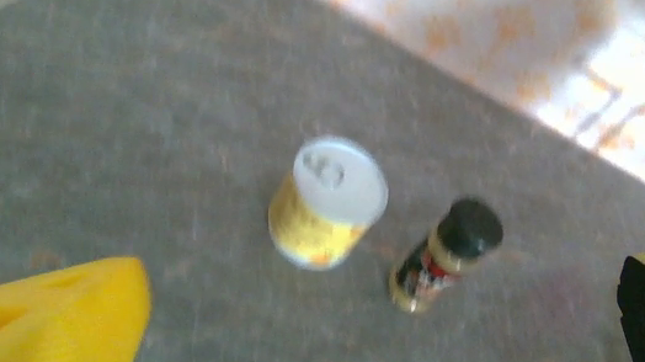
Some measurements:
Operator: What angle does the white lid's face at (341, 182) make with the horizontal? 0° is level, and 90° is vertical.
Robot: 2°
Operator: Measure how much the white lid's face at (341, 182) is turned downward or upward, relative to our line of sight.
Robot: up by 35°
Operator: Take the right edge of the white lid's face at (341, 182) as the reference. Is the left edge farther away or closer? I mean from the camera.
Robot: closer
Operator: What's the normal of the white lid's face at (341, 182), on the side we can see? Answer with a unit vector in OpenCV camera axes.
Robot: [0.35, -0.53, -0.77]
